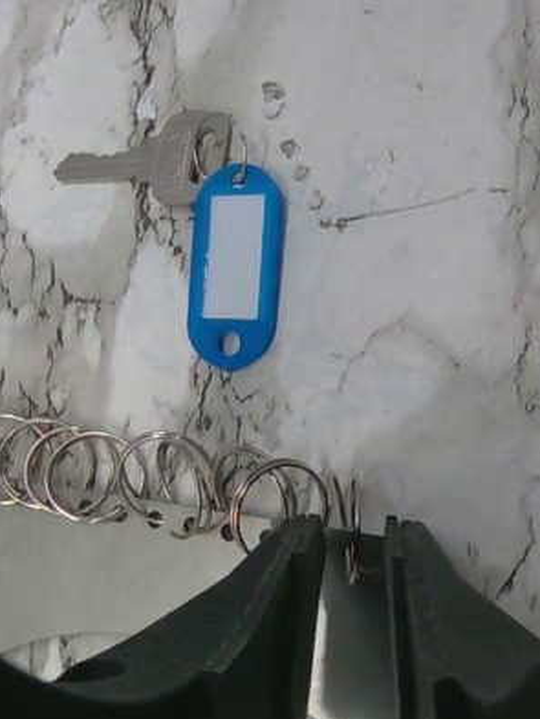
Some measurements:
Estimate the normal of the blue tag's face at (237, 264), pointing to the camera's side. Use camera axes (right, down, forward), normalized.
(-0.39, -0.13, -0.91)
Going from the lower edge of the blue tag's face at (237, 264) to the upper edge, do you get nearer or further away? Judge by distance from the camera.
Further away
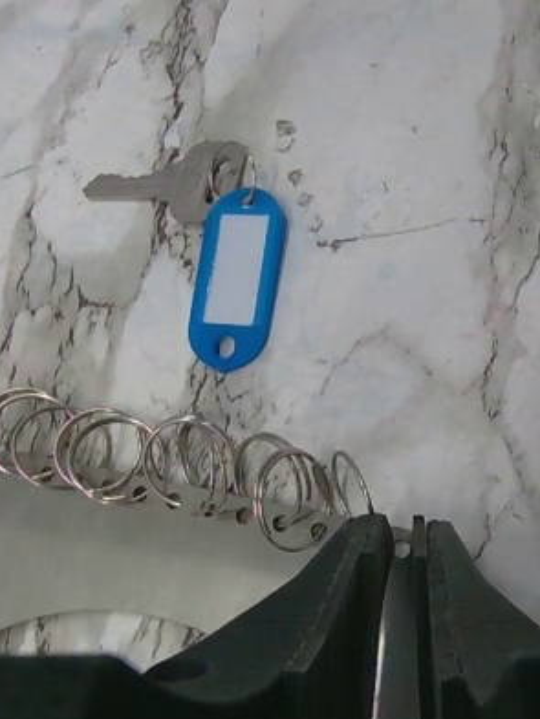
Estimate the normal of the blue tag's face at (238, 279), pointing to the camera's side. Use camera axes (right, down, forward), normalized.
(-0.43, -0.24, -0.87)
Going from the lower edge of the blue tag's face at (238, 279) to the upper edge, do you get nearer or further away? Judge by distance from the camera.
Further away
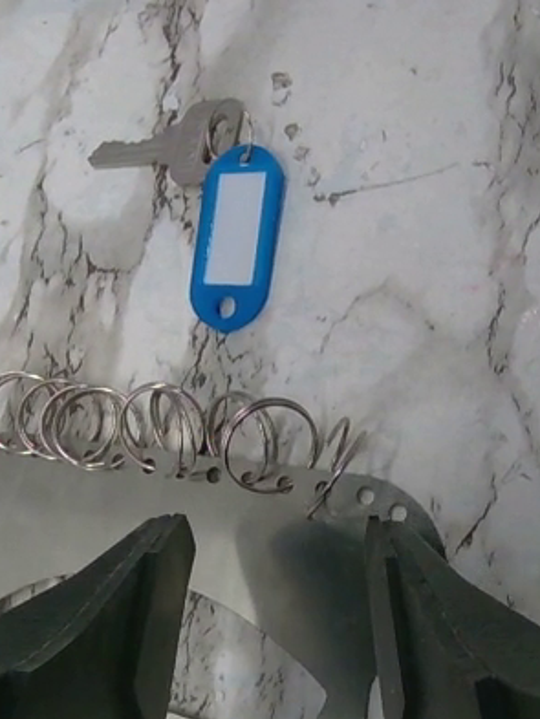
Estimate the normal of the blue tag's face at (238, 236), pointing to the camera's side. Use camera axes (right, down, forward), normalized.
(-0.44, -0.19, -0.88)
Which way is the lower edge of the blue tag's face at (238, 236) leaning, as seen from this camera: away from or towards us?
Towards us
